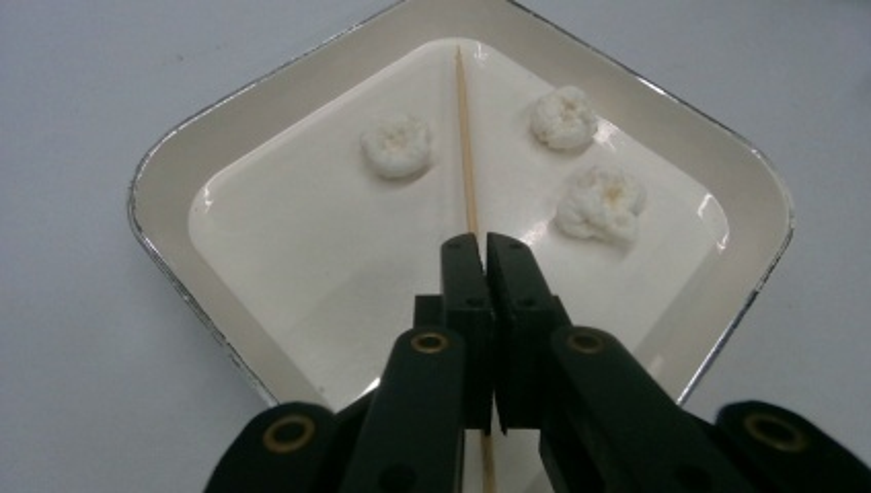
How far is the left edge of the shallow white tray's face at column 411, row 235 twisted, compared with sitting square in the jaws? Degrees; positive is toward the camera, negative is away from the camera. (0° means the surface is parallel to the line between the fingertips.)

2

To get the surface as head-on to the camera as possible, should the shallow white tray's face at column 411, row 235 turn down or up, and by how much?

Turn it down by 30 degrees

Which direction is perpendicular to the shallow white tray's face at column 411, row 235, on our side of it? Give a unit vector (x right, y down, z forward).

x=0.04, y=-0.47, z=-0.88

